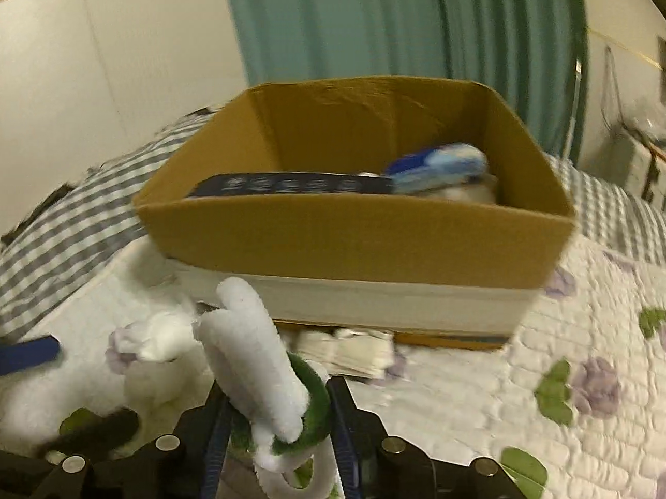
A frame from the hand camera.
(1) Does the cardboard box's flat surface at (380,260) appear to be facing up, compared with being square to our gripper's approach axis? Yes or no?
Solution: No
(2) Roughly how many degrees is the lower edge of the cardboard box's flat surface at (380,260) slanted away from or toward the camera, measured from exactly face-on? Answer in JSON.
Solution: {"direction": "away", "degrees": 44}
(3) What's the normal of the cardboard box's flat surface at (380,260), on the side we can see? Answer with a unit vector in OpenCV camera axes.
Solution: x=-0.15, y=0.68, z=-0.72
